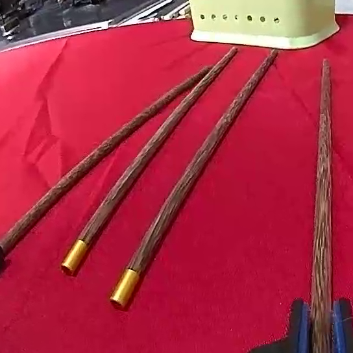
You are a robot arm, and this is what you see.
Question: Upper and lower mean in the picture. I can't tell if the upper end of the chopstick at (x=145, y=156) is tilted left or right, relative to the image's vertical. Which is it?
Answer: right

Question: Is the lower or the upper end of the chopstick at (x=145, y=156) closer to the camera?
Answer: the lower end

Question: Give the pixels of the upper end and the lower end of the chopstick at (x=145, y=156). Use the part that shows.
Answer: (x=236, y=47) and (x=65, y=273)

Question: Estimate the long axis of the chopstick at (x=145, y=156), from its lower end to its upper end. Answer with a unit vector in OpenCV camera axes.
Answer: x=0.39, y=-0.61, z=0.68

